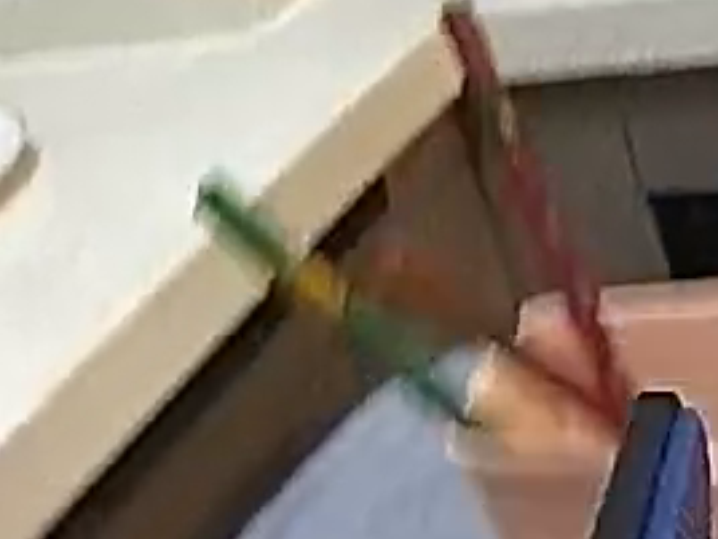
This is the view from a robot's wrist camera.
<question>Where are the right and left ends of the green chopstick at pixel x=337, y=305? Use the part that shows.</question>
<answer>x=480, y=418 and x=198, y=187</answer>
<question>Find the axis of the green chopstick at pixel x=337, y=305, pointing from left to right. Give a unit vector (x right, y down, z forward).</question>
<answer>[0.72, 0.59, 0.36]</answer>
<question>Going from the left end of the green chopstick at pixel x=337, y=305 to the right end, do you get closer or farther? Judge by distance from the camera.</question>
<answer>farther</answer>
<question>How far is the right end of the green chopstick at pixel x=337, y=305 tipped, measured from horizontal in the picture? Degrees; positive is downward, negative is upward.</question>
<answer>39</answer>
